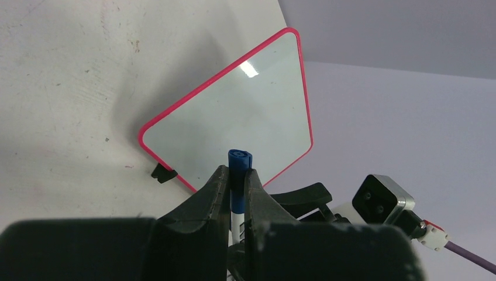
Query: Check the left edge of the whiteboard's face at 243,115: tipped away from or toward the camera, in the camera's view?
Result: toward
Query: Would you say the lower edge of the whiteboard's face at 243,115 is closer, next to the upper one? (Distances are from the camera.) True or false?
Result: false
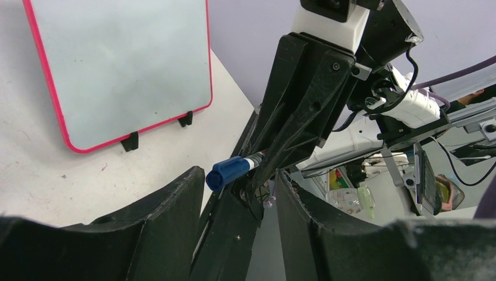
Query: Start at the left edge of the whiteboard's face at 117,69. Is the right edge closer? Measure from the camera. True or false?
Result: false
